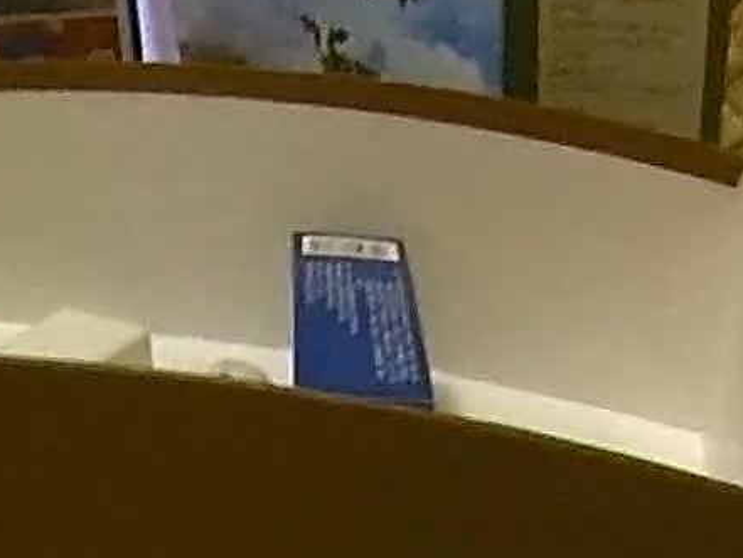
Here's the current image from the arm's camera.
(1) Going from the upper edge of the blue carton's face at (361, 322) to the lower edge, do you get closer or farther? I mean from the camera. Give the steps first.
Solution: Normal (right, down, forward): x=0.07, y=-0.91, z=-0.40
Result: closer
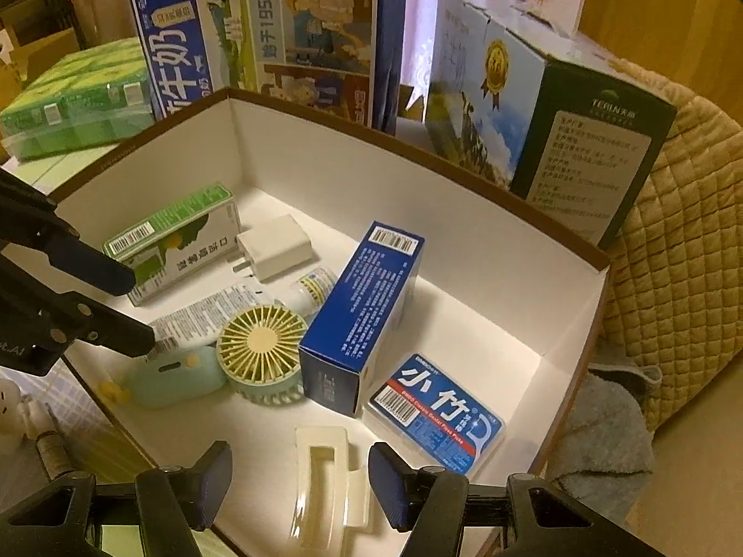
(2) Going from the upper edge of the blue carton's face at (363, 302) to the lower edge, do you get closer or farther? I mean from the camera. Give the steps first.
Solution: Normal (right, down, forward): x=0.10, y=-0.64, z=-0.76
Result: closer
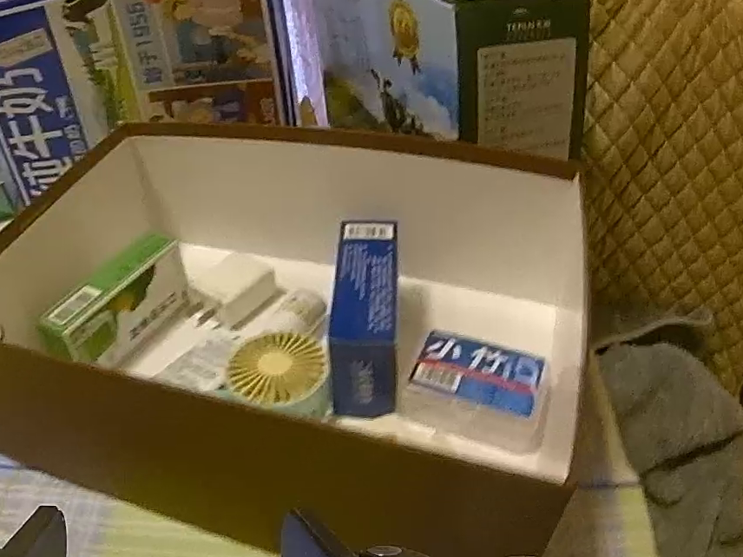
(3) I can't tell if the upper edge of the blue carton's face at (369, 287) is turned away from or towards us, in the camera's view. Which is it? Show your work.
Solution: Normal (right, down, forward): x=-0.01, y=-0.79, z=-0.62
Result: away
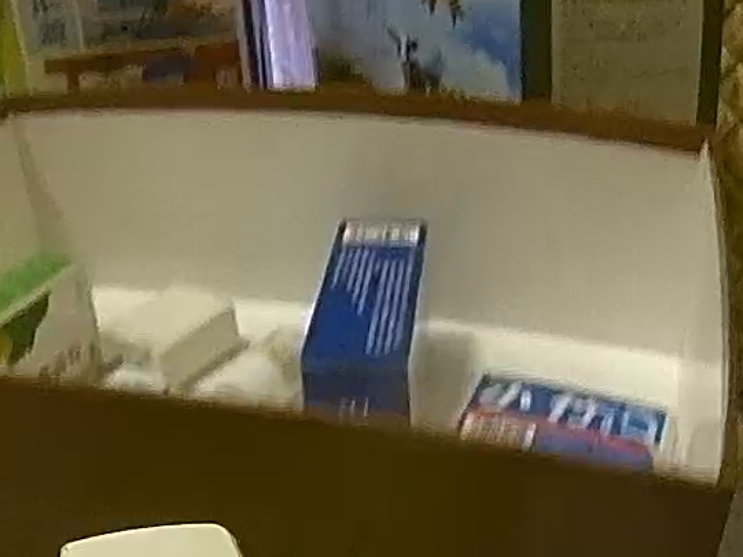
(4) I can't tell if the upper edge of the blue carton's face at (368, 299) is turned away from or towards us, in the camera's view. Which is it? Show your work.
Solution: Normal (right, down, forward): x=-0.03, y=-0.88, z=-0.48
Result: away
